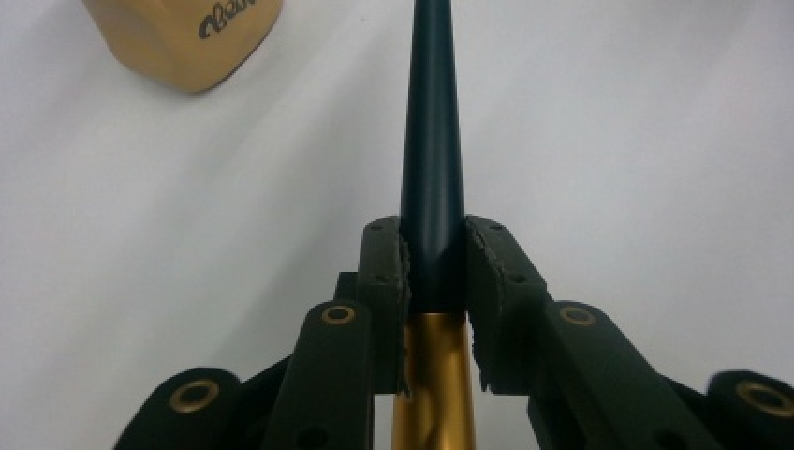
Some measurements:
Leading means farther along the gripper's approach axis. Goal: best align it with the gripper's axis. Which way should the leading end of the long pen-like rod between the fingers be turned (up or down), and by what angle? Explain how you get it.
Ends: upper [433, 0]; lower [432, 312]
Axis, lower to upper (right, down, forward): [0.02, -0.98, 0.20]
Fingers: [0.00, -0.30, 0.95]
Result: Turn it 61° down.

